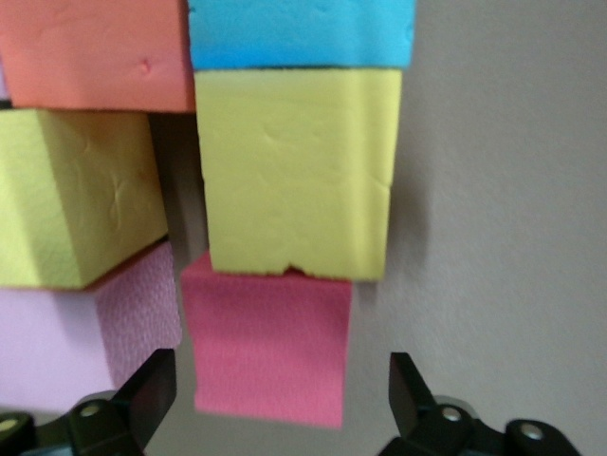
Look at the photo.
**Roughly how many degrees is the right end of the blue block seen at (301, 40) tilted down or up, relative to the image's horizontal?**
1 degree up.

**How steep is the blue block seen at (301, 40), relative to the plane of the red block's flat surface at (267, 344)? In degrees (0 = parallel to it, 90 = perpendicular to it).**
1 degree.

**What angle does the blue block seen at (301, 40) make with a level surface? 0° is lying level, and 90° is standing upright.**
1 degree.

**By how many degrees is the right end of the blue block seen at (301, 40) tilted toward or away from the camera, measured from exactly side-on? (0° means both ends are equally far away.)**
8 degrees toward.

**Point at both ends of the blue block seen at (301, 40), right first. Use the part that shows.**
(413, 38) and (189, 42)

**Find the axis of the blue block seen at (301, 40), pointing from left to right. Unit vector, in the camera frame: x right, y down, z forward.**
(0.99, 0.04, -0.12)

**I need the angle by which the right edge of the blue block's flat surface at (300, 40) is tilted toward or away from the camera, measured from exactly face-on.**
8 degrees toward.

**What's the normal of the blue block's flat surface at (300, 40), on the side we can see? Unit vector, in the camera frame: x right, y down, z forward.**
(-0.13, 0.30, -0.95)

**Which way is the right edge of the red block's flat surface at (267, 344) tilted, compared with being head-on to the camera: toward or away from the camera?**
Toward.

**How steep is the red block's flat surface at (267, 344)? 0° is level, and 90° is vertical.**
2 degrees.

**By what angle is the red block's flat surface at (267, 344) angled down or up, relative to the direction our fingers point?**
14 degrees down.

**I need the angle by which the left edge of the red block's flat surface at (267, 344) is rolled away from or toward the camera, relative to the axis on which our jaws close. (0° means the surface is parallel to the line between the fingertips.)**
6 degrees away.

